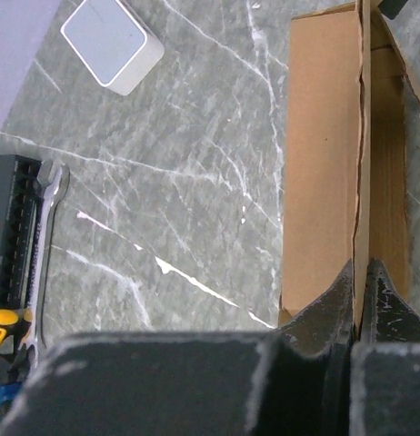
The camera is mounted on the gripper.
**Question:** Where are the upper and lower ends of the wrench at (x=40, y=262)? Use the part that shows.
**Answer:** (x=52, y=161) and (x=27, y=369)

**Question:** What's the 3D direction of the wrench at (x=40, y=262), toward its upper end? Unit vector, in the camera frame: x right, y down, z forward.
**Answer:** (0.06, -0.99, 0.11)

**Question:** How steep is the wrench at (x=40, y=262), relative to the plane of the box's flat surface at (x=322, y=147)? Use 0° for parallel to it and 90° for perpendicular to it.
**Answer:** 3 degrees

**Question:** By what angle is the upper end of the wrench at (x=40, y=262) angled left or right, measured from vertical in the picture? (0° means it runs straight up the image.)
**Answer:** right by 7 degrees

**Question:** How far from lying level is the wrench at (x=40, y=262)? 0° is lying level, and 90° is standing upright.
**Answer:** 0 degrees

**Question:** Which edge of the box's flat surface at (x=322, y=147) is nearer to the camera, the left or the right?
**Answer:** the right edge

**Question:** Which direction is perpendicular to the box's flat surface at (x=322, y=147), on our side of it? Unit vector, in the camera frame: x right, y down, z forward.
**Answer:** (-0.61, -0.07, -0.79)

